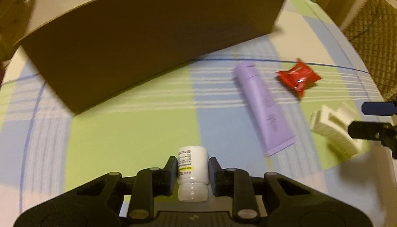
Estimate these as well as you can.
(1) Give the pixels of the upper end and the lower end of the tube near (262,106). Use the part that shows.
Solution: (239,63) and (282,150)
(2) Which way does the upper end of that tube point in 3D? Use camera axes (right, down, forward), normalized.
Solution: x=-0.38, y=-0.89, z=0.26
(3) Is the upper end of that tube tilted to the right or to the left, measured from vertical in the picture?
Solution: left
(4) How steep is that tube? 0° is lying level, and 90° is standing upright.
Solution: 8°
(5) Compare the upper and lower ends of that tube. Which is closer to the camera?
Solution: lower
